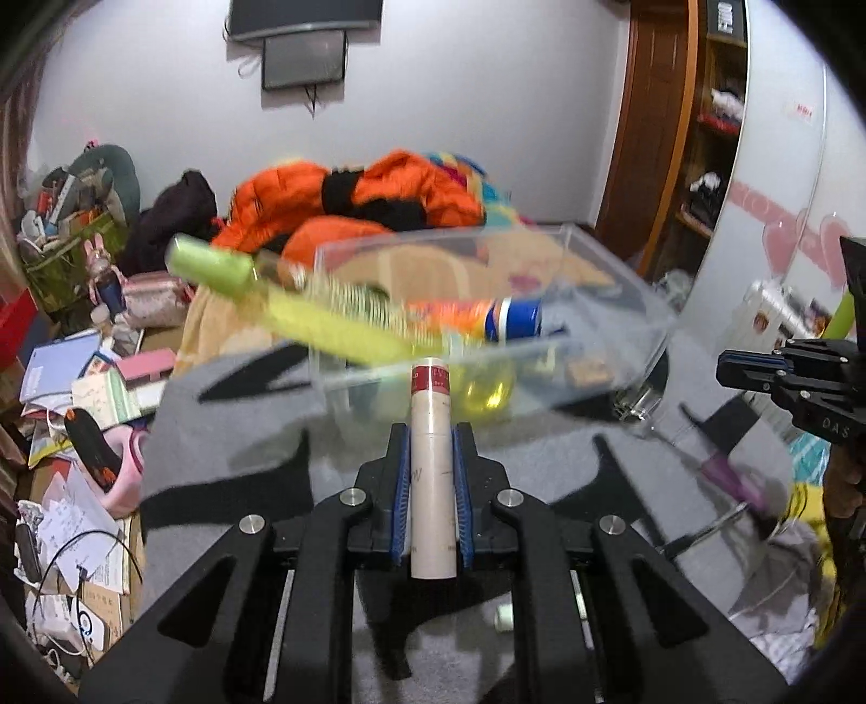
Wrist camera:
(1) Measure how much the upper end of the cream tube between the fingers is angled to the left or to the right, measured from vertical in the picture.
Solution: 0 degrees.
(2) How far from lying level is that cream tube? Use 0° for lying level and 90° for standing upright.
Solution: 8 degrees.
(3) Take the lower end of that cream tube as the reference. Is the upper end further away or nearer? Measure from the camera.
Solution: Further away.
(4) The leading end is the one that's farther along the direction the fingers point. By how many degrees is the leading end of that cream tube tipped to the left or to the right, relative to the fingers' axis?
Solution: 0 degrees.
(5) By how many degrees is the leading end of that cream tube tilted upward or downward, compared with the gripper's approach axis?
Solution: 36 degrees upward.
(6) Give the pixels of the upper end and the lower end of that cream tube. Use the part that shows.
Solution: (433,358) and (435,580)
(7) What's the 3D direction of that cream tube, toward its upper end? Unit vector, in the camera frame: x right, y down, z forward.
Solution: [-0.01, -0.78, 0.62]
